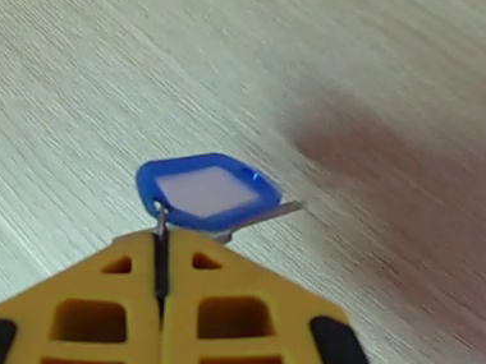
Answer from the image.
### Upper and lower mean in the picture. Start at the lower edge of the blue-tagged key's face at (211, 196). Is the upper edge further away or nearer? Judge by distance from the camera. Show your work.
Normal (right, down, forward): [0.54, -0.72, -0.45]
Result: Further away.

